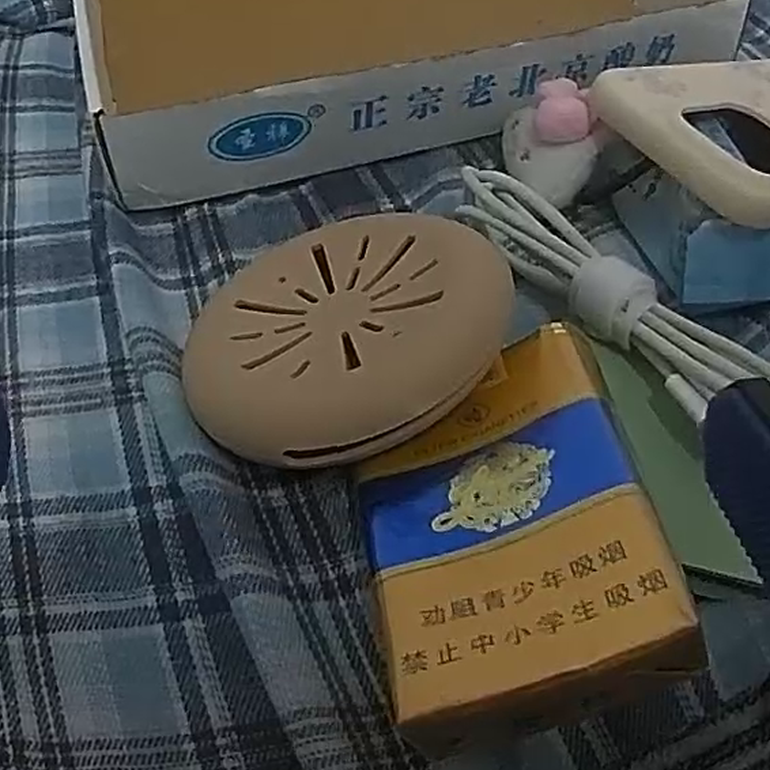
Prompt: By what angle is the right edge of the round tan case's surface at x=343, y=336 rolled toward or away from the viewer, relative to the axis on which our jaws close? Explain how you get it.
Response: Normal (right, down, forward): [-0.26, -0.67, -0.70]
Line between the fingertips: [1.00, 0.00, 0.04]
Result: Toward the viewer by 17 degrees

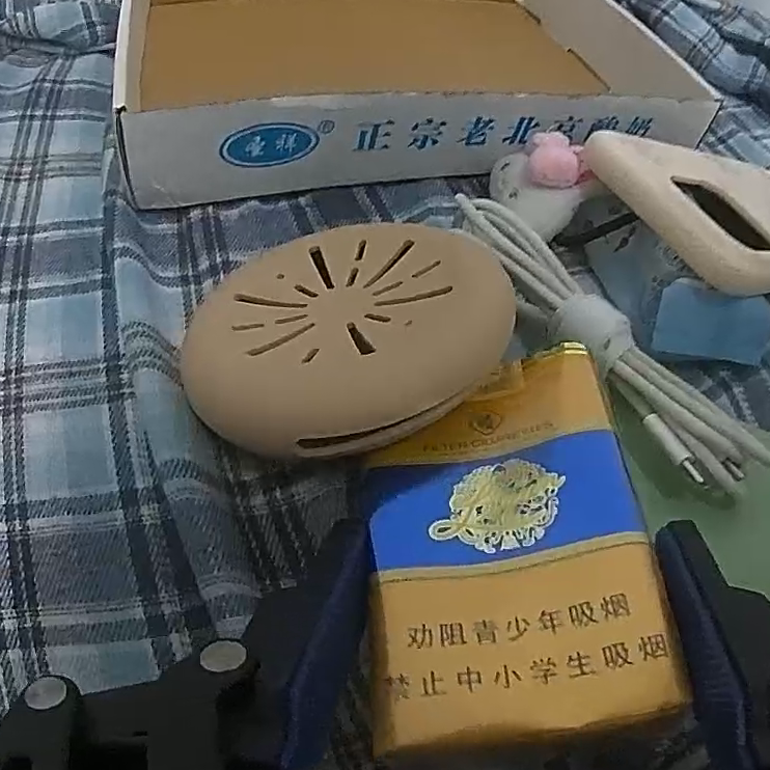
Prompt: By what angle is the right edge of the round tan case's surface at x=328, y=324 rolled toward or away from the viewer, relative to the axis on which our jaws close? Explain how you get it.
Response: Normal (right, down, forward): [-0.18, -0.69, -0.70]
Line between the fingertips: [0.98, 0.01, -0.19]
Result: Toward the viewer by 3 degrees

